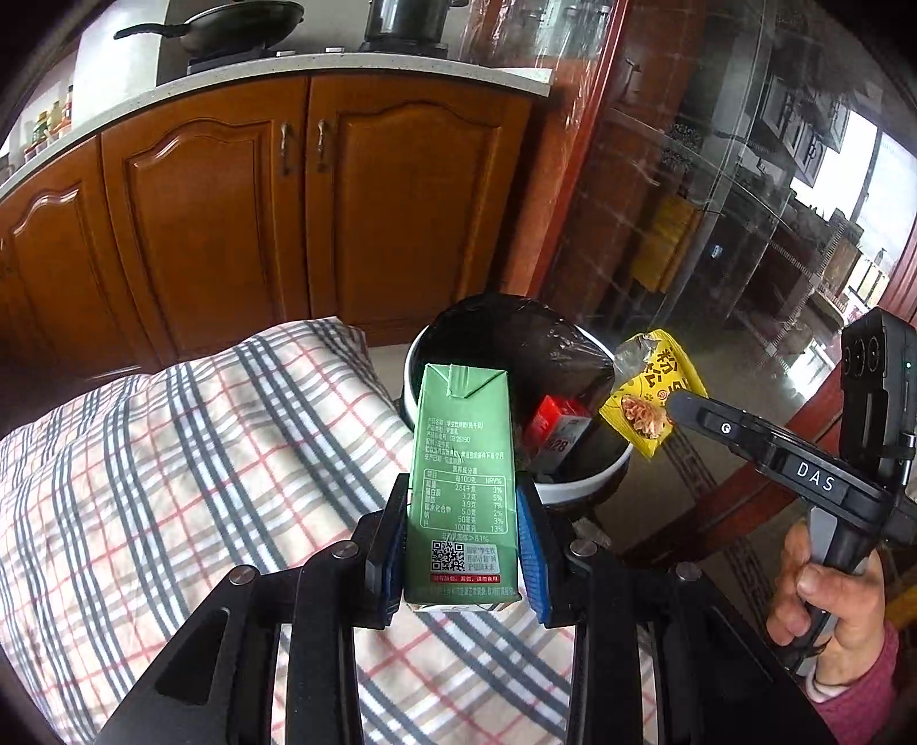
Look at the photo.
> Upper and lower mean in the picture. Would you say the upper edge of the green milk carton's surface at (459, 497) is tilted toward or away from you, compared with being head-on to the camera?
Away.
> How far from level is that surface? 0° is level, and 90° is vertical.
6°.
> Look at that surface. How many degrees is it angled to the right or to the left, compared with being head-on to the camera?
Right by 2°.
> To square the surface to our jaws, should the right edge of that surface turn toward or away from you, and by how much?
Turn it toward me by 2°.
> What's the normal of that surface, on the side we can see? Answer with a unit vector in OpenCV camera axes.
(0.04, -0.67, -0.74)
